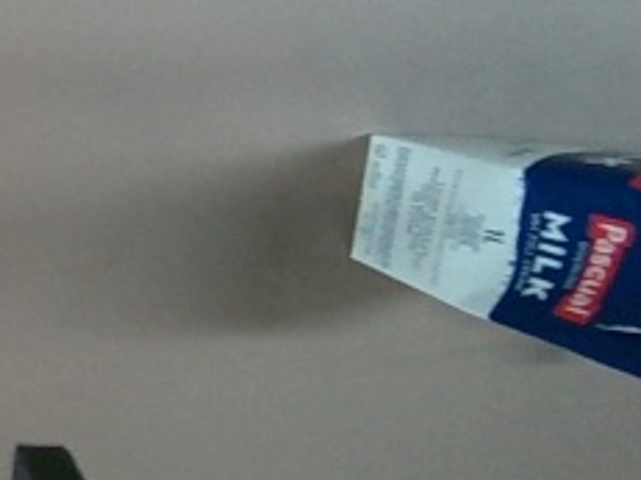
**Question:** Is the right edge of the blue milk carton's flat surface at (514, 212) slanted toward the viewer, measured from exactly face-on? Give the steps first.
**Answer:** Normal (right, down, forward): (-0.78, -0.08, -0.62)
Result: yep

